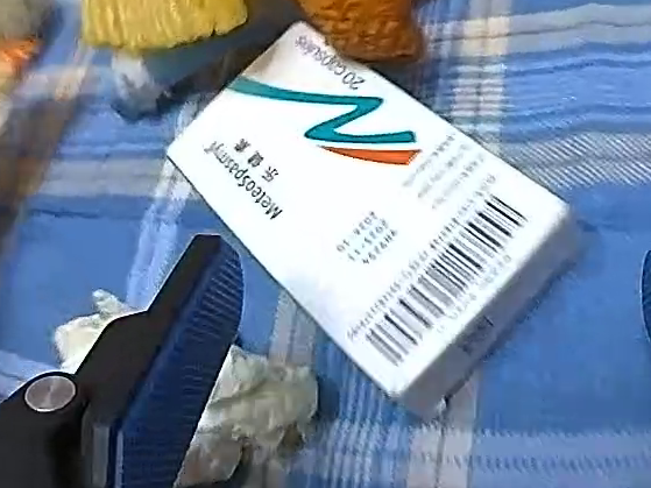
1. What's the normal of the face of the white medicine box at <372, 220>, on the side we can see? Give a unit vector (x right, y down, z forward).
x=-0.41, y=-0.38, z=-0.83
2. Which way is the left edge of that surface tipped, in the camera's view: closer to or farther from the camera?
Farther from the camera
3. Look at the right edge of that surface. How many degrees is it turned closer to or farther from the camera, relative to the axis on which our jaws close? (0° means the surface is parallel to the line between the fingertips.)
16° closer to the camera
